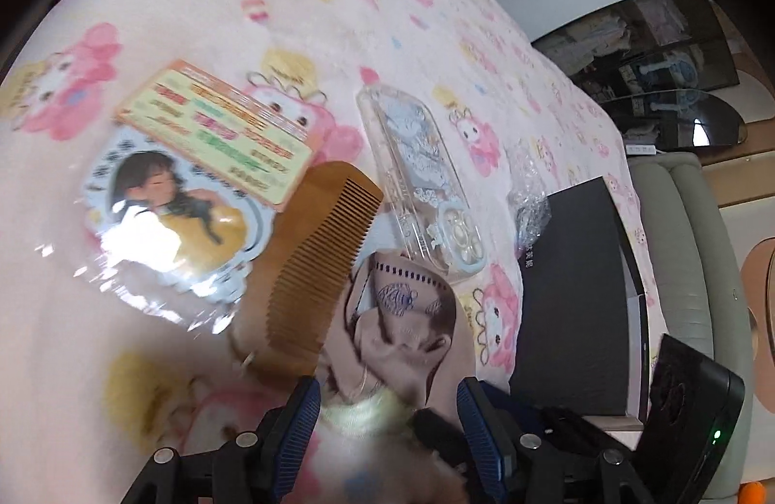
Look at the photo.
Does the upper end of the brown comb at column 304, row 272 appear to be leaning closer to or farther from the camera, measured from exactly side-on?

Farther.

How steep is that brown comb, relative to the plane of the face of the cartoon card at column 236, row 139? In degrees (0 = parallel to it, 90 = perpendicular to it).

0 deg.

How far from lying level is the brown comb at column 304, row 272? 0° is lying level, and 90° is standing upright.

2 deg.

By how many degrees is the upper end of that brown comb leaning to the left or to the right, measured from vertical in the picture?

Right by 24 deg.

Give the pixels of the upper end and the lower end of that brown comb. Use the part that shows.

column 356, row 167 and column 261, row 381

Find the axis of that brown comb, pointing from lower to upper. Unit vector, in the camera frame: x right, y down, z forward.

[0.28, -0.81, 0.51]

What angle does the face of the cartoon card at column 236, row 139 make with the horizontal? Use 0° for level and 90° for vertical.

3 deg.

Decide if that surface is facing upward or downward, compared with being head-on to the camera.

Up.

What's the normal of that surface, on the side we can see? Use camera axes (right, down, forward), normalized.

[0.64, -0.25, -0.73]

